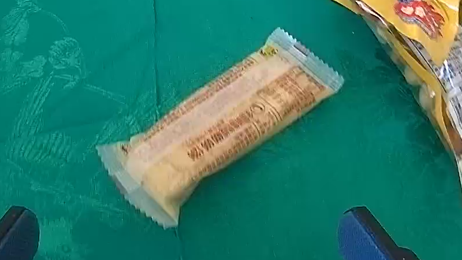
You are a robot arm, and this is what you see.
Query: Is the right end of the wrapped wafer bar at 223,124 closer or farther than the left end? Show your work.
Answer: Ends: right 321,48; left 124,197
Axis, left to right (right, down, forward): x=0.74, y=-0.57, z=0.37
Result: farther
